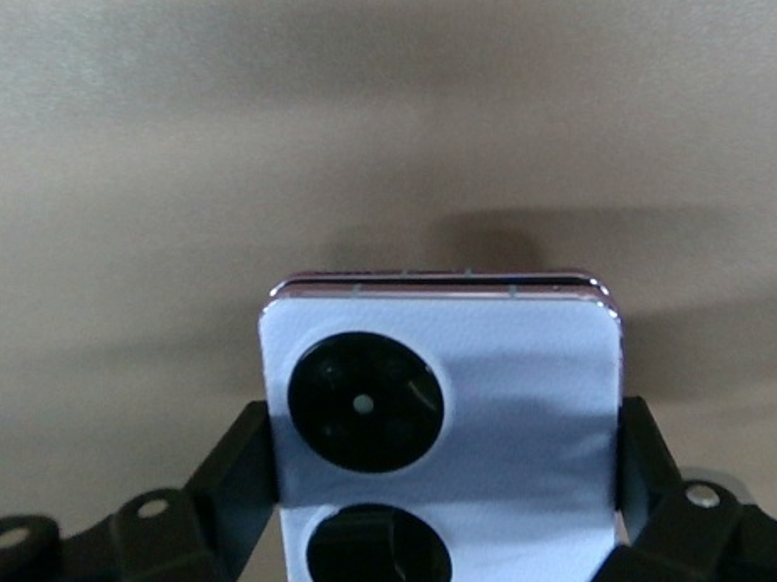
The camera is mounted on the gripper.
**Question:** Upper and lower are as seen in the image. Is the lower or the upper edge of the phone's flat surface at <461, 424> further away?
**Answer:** the lower edge

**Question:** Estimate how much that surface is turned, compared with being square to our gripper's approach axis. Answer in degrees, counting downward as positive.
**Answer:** 4

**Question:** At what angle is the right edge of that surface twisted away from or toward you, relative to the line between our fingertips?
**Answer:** 2 deg toward me

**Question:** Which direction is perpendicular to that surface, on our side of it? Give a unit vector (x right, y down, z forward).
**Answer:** (-0.16, 0.35, -0.92)

